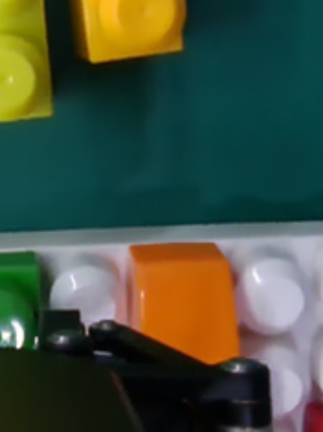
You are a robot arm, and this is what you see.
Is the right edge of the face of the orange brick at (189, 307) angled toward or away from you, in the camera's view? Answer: Away
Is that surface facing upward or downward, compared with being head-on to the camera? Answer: Down
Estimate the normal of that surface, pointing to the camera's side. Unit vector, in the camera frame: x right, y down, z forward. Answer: (0.17, 0.19, -0.97)
